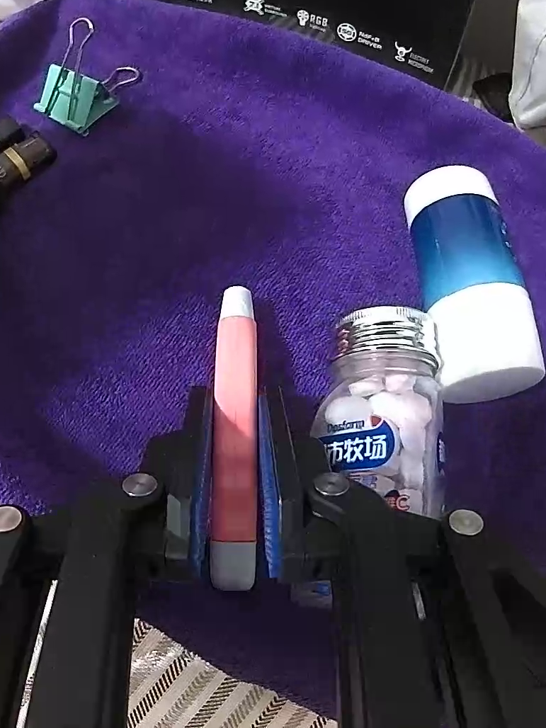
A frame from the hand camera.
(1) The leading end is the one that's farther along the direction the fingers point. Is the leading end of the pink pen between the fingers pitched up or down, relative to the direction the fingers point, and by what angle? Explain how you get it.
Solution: Ends: upper (236,286); lower (234,591)
Axis, lower to upper (right, down, forward): x=-0.04, y=-0.90, z=0.44
Fingers: x=-0.08, y=-0.42, z=0.91
Result: 39 degrees up
